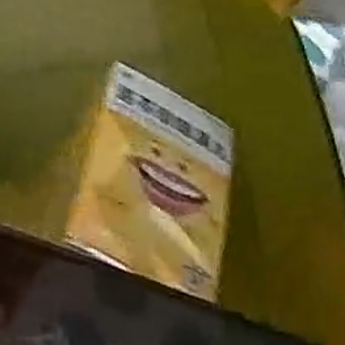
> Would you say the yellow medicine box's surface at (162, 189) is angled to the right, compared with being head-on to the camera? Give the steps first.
Normal (right, down, forward): [0.52, -0.62, -0.59]
Result: Yes.
